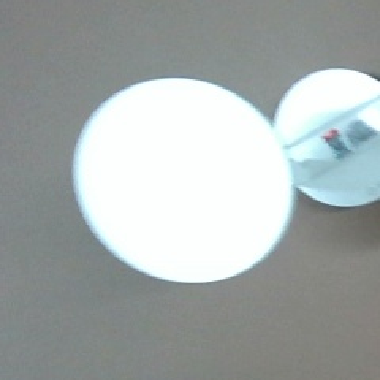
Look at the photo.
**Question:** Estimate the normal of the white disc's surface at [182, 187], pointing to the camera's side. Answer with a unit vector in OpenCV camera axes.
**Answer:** x=-0.34, y=0.08, z=-0.94

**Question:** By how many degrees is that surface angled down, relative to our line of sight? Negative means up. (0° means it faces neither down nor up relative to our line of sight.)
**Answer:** 5

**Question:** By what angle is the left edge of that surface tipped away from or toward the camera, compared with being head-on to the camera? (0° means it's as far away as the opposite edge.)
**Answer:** 20 degrees away from the camera

